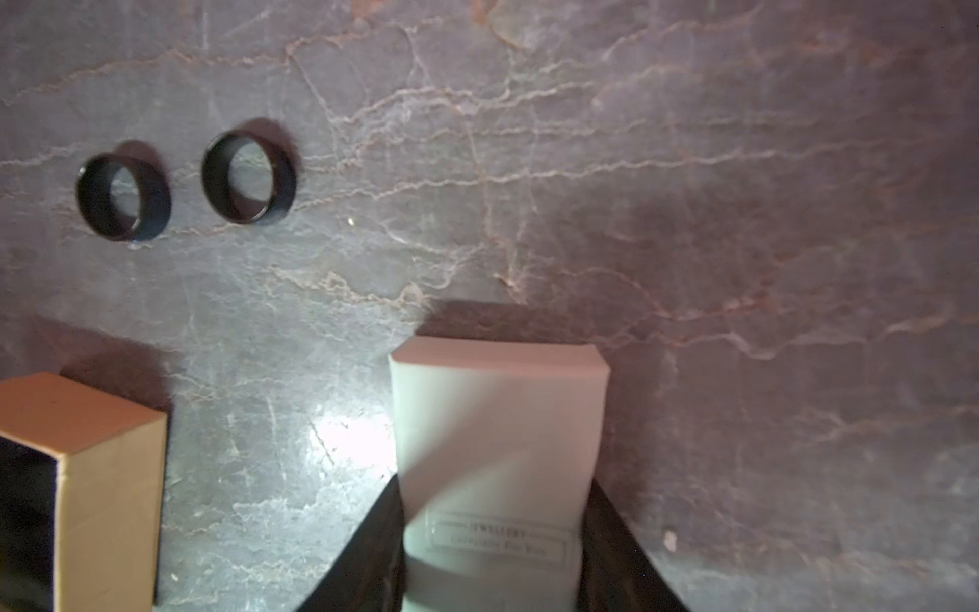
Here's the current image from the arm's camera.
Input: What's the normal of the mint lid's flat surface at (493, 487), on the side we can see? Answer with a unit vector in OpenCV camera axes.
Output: [-0.07, 0.12, -0.99]
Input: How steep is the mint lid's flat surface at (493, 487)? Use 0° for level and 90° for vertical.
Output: 3°.
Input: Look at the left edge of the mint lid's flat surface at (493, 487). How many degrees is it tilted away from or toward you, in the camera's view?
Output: Away from me by 4°.
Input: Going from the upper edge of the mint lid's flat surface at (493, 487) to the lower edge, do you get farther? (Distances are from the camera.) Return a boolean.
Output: True
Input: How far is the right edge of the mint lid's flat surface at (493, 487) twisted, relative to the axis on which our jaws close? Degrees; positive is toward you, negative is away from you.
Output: 5
